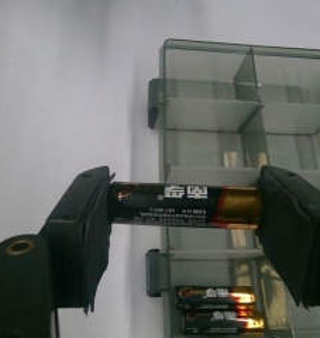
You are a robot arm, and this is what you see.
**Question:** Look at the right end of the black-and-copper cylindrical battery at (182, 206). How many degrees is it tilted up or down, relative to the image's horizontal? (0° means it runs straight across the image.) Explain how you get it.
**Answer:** Ends: right (260, 209); left (108, 203)
Result: 2° down.

